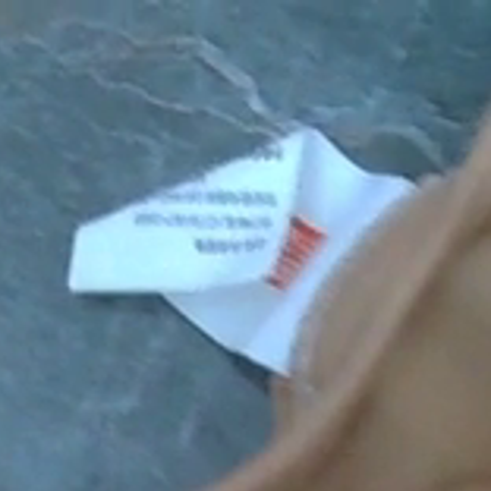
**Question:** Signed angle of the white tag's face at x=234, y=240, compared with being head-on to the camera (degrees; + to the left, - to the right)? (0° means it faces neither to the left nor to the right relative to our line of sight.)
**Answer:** 4

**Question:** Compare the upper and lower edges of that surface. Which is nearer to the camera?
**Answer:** Lower.

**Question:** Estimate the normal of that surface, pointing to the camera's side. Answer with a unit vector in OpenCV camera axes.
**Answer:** (-0.05, -0.28, -0.96)

